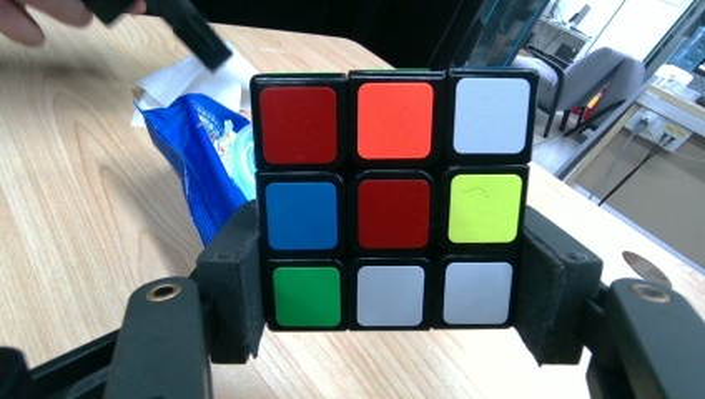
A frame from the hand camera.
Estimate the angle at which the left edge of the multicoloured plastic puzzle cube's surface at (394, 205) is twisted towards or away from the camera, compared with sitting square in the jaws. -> 1 degree away
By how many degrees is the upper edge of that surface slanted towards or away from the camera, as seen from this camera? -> 13 degrees towards
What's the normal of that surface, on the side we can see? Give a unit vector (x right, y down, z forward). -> [-0.01, 0.21, -0.98]
